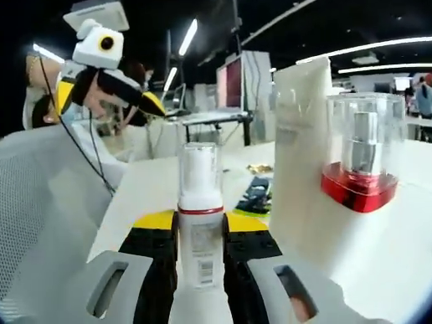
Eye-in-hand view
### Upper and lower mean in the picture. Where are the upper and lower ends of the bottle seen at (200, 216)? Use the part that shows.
(198, 143) and (204, 288)

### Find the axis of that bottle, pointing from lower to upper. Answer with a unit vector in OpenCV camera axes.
(-0.02, -0.99, -0.16)

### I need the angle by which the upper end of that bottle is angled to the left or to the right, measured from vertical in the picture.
2° left

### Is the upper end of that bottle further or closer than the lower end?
Closer

